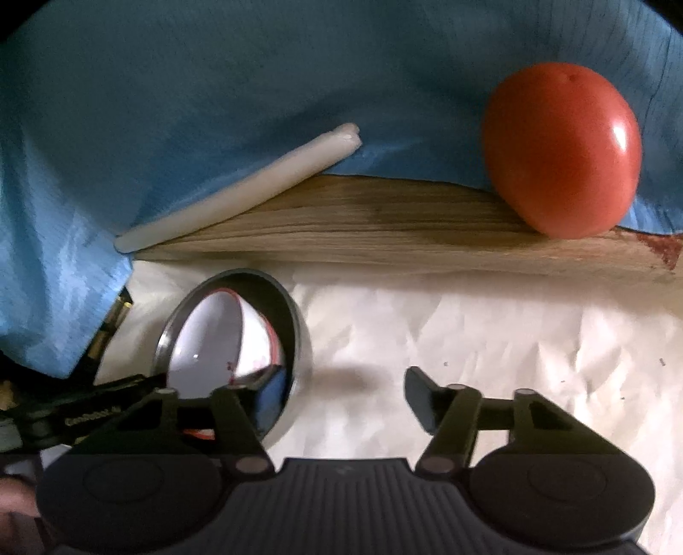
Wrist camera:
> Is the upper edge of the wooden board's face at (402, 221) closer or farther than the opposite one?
farther
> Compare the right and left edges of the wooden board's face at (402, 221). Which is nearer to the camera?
right
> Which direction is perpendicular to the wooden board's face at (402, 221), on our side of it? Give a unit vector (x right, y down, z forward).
(-0.40, -0.43, -0.81)
